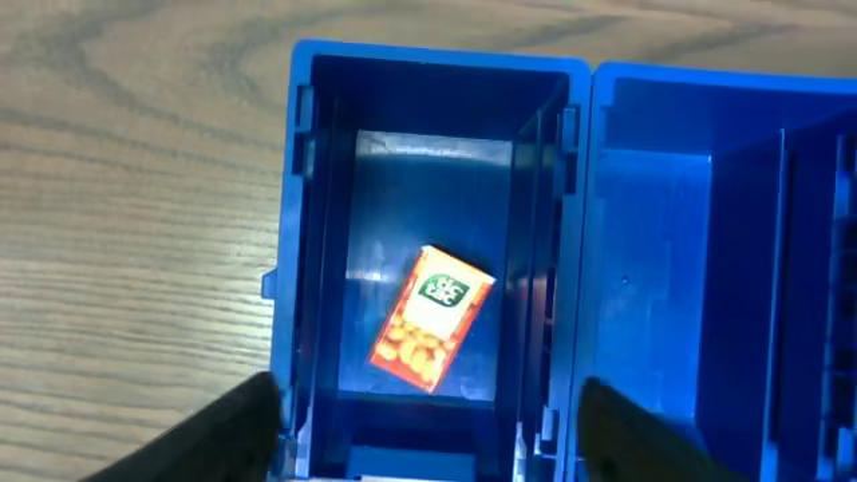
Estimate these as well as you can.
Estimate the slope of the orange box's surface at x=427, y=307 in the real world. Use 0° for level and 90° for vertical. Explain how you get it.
Normal (right, down, forward): [-0.12, 0.04, -0.99]
Up: [0.00, -0.03, -1.00]
Result: 8°

